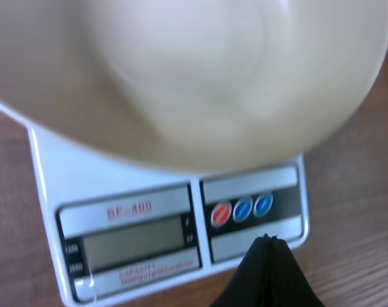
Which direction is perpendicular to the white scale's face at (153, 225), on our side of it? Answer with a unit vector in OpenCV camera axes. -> (0.13, 0.05, -0.99)
